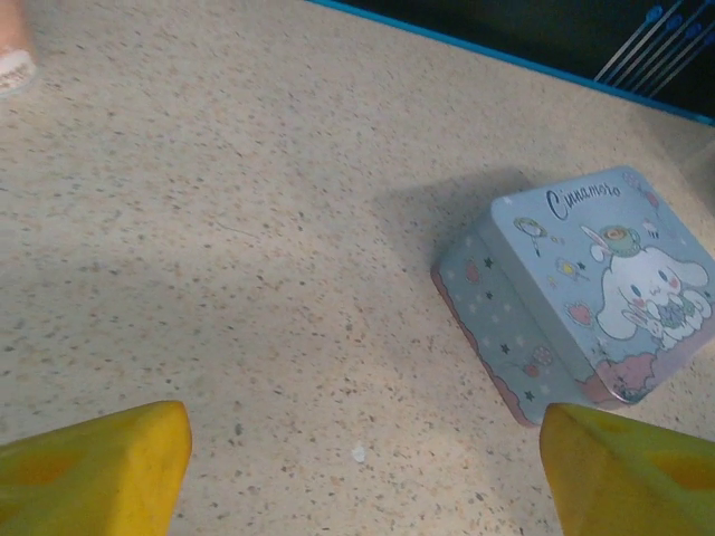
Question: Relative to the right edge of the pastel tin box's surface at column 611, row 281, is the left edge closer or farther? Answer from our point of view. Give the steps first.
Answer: Normal (right, down, forward): (0.34, -0.49, -0.81)
Result: Closer.

